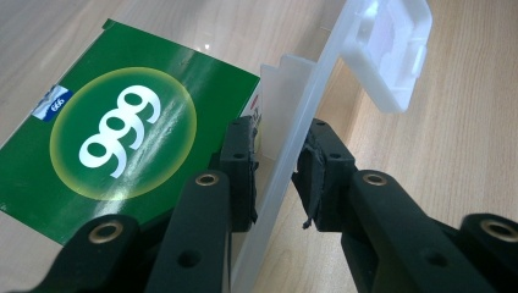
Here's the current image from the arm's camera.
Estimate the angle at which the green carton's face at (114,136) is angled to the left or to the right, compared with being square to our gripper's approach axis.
0°.
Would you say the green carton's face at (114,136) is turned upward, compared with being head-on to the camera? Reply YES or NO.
YES
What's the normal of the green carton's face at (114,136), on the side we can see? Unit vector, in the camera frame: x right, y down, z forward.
(0.00, -0.35, -0.94)
